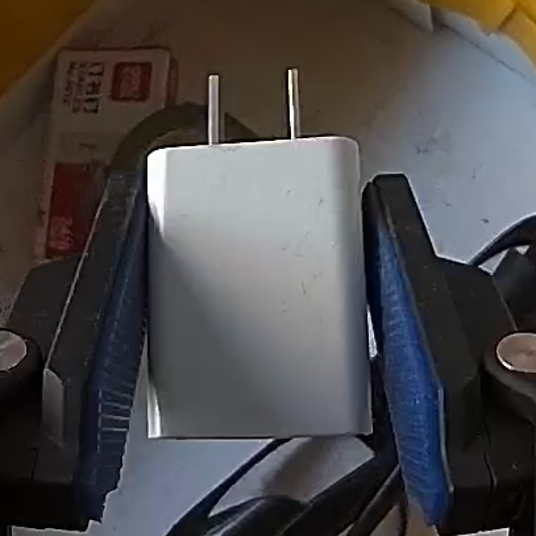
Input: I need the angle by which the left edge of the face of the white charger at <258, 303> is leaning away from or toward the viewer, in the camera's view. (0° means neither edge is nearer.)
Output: away by 8 degrees
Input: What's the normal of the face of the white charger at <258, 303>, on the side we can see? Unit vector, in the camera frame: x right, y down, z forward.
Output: x=-0.13, y=-0.03, z=-0.99
